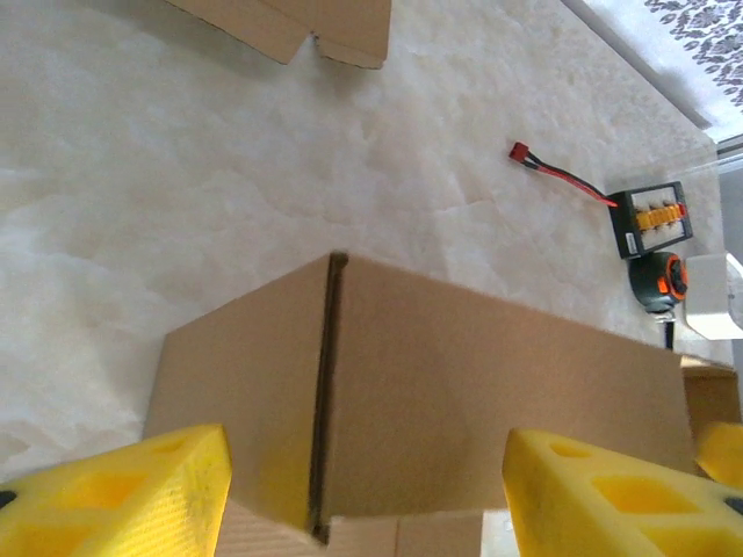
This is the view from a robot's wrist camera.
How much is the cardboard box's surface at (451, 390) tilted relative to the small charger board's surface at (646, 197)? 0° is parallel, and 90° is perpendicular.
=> 4 deg
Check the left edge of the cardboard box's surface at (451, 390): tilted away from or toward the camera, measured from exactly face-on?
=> toward
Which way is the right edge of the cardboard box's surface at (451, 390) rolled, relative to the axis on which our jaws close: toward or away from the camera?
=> away
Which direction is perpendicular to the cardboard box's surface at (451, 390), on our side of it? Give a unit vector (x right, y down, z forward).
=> x=0.58, y=-0.20, z=-0.79
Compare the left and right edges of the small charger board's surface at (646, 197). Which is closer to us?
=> left
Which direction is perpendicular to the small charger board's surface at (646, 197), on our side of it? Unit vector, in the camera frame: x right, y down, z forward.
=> x=0.57, y=-0.13, z=-0.81
